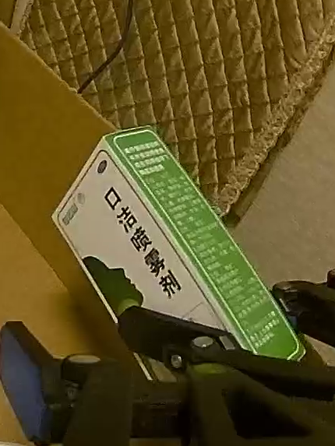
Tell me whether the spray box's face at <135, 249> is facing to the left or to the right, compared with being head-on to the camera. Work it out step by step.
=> Normal (right, down, forward): [-0.61, 0.19, -0.77]
Result: To the left.
